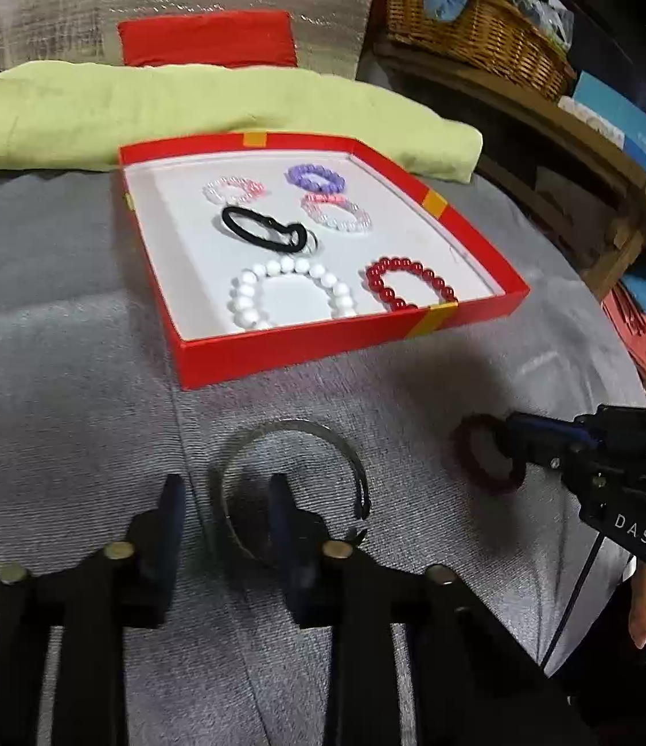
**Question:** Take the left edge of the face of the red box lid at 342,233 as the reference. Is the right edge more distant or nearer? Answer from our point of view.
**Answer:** More distant

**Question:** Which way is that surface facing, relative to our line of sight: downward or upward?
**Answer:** Up

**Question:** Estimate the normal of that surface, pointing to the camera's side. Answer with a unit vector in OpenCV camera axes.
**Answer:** (0.28, -0.57, -0.78)

